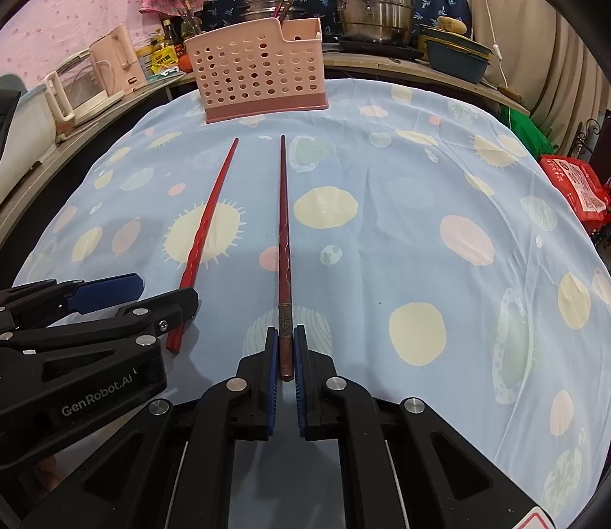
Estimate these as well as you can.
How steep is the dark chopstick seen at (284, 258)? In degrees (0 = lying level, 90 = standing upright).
1°.

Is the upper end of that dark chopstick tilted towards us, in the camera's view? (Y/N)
N

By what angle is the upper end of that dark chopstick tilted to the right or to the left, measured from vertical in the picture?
Left by 1°.

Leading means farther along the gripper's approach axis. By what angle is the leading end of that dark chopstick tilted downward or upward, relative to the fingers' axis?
Up by 41°.

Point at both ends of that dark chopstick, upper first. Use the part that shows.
(282, 135) and (286, 381)

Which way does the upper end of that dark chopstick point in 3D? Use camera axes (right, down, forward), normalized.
[-0.06, -0.80, 0.59]

